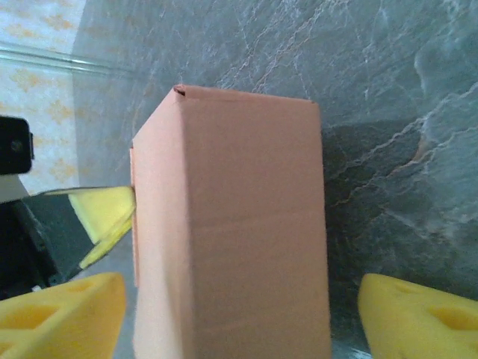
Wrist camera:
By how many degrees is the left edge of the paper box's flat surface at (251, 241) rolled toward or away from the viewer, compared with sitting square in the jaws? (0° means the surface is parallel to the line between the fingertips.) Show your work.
Normal (right, down, forward): (0.33, -0.01, -0.94)
Line between the fingertips: (1.00, 0.00, -0.01)
Result: 20° toward
